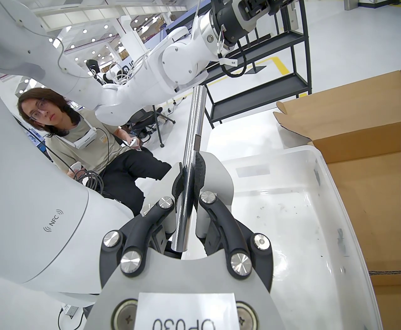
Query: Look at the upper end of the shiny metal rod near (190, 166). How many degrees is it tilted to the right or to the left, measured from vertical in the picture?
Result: to the right by 7°
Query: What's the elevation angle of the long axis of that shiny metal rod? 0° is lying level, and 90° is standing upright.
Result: 32°
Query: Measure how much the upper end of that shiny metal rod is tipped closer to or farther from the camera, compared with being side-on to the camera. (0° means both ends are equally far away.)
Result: farther from the camera by 3°
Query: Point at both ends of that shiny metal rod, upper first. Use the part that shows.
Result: (200, 85) and (179, 252)
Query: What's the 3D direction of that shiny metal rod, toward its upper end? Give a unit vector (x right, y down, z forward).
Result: [0.12, -0.99, 0.06]
